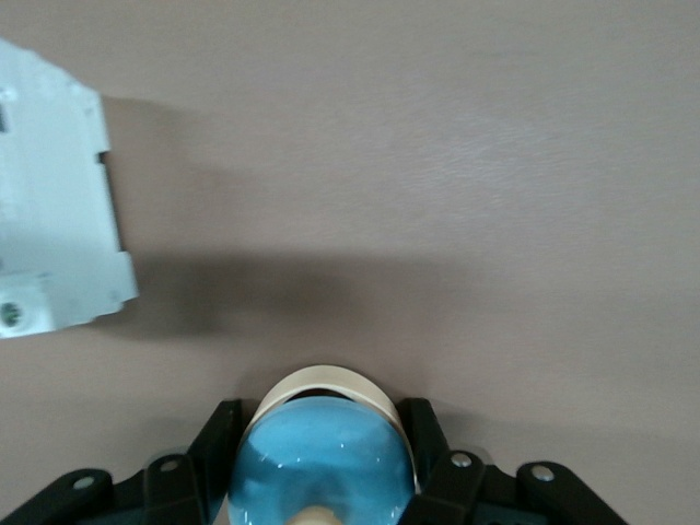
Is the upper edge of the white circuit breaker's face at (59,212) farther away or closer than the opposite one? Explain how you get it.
Normal (right, down, forward): x=0.99, y=-0.14, z=-0.05
Result: Farther away
